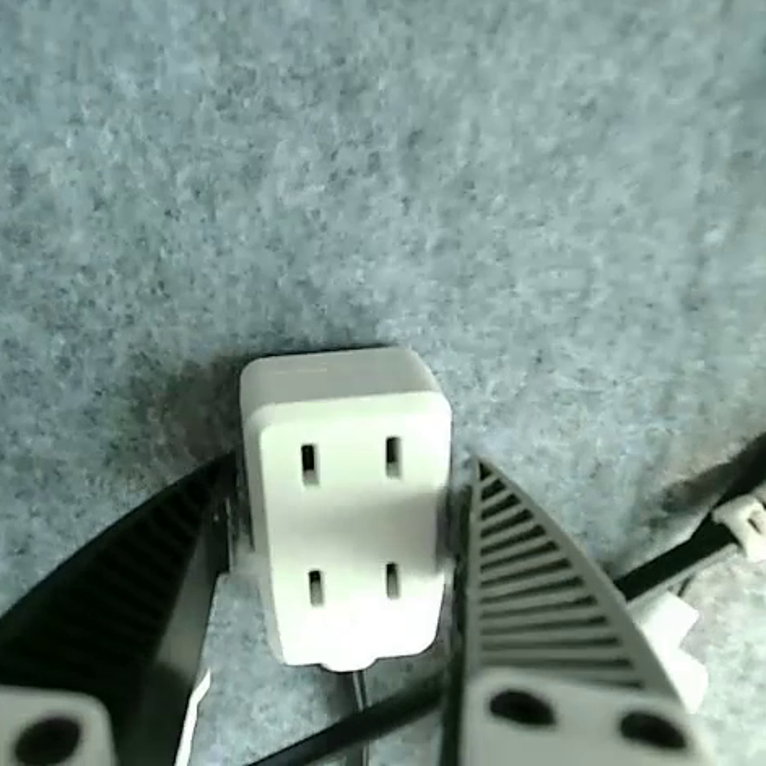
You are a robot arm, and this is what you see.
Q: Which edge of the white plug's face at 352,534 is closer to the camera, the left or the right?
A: Left
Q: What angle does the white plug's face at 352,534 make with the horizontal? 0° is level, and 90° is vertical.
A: 3°
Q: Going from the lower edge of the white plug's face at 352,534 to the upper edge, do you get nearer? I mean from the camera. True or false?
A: True
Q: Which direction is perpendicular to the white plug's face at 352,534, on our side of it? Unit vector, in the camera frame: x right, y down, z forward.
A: [0.16, 0.39, -0.90]
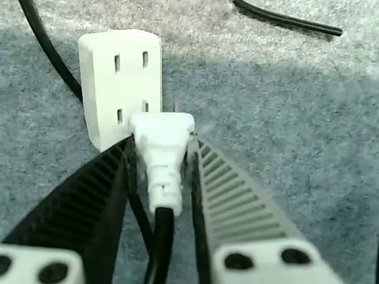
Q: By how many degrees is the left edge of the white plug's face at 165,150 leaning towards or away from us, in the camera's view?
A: Towards by 2°
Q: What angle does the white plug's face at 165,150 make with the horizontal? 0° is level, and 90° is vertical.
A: 67°
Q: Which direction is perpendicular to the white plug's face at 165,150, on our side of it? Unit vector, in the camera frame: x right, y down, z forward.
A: [0.08, -0.65, -0.75]
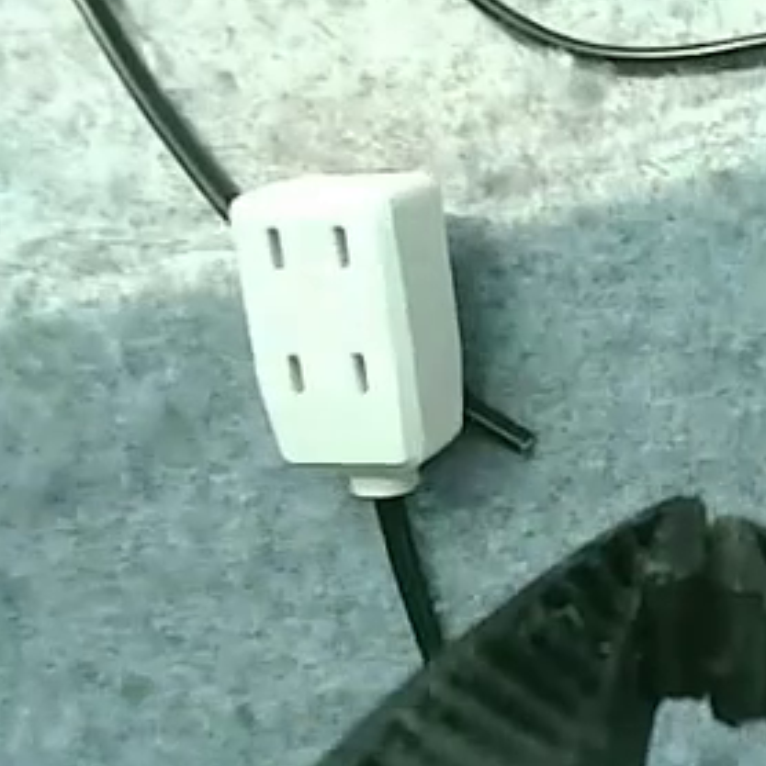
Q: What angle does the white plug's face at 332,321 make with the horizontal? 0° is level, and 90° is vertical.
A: 12°
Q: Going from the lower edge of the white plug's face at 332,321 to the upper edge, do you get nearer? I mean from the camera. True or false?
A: True
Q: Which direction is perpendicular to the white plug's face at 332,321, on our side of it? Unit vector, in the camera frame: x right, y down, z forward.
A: [-0.44, 0.24, -0.87]
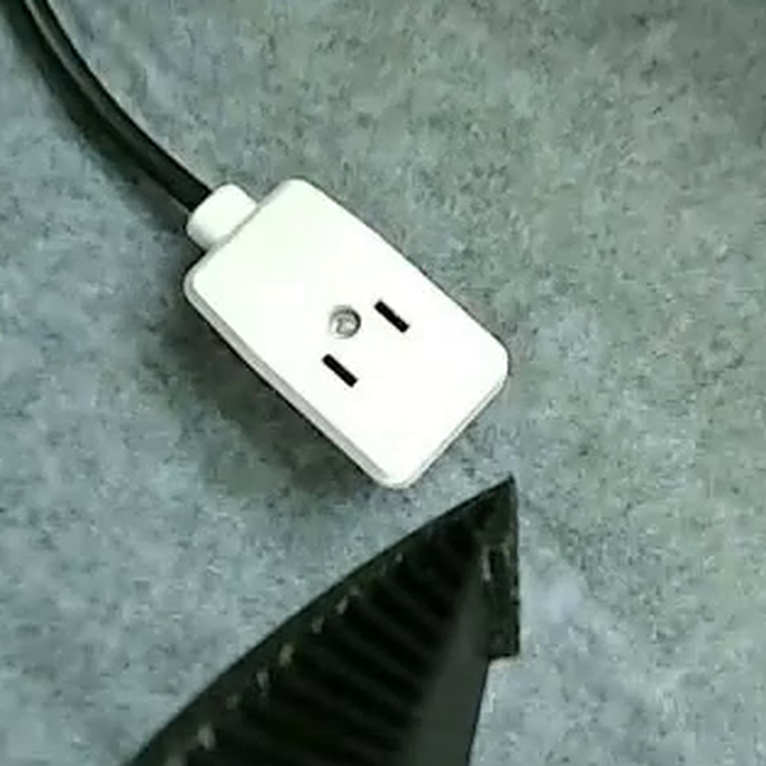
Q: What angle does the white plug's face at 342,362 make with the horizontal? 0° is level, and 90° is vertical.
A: 6°
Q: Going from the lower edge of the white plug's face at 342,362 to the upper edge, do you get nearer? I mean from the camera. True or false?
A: False
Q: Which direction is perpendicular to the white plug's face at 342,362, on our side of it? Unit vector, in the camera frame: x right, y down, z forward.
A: [-0.03, -0.19, -0.98]
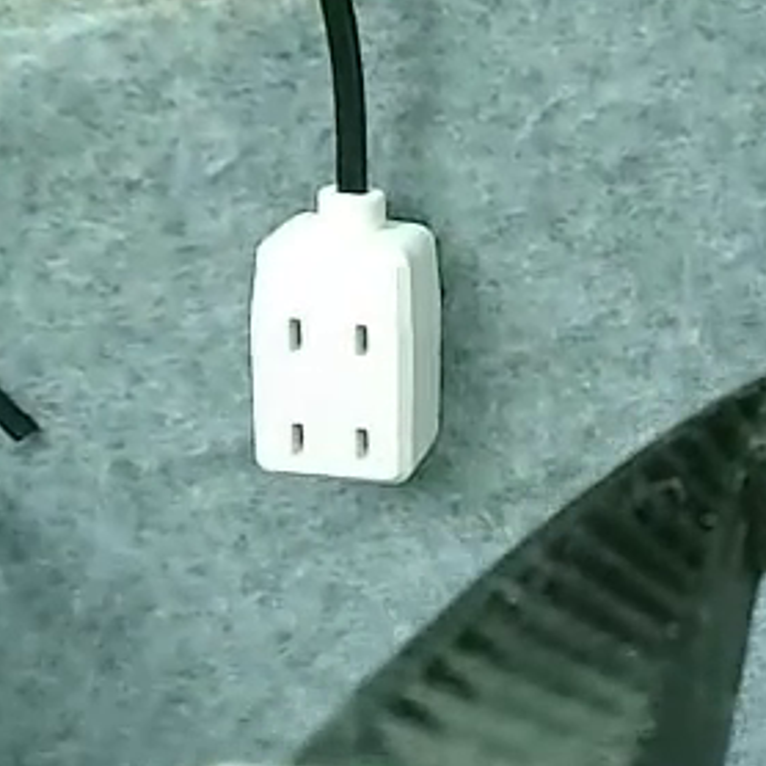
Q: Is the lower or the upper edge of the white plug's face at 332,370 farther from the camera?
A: Lower
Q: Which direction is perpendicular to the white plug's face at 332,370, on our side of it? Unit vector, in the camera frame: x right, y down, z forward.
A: [-0.35, 0.40, -0.85]
